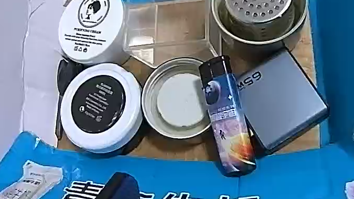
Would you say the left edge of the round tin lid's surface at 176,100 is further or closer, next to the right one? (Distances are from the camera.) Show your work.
Normal (right, down, forward): [-0.26, -0.23, -0.94]
Result: further
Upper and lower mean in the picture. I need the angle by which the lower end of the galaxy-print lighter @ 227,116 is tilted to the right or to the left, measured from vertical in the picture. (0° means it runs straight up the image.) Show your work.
Ends: lower 242,175; upper 213,57
Result: right by 14°
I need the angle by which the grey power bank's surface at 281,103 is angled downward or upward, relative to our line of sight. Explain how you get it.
Normal (right, down, forward): [-0.31, -0.19, -0.93]
Result: up by 10°
